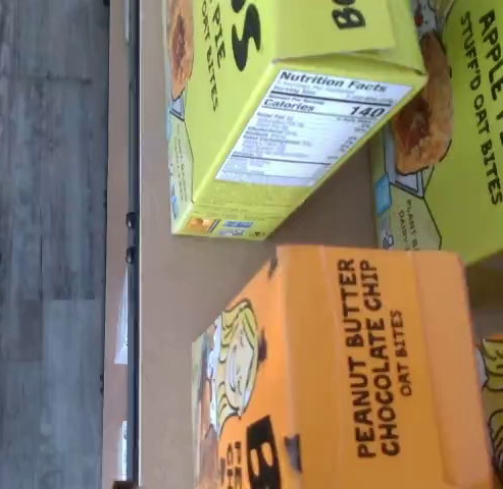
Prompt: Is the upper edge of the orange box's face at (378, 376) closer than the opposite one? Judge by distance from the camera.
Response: No

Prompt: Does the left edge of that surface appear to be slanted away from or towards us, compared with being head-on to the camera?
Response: Towards

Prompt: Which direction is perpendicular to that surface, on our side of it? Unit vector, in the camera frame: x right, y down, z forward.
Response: x=0.22, y=-0.33, z=-0.92

